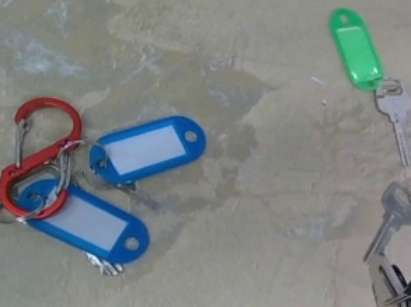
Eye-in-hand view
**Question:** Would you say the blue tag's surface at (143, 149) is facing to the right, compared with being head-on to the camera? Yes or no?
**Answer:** Yes

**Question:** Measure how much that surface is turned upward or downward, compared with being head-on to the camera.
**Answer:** 13° upward

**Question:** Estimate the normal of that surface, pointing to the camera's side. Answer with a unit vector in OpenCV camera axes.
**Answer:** [0.23, -0.22, -0.95]

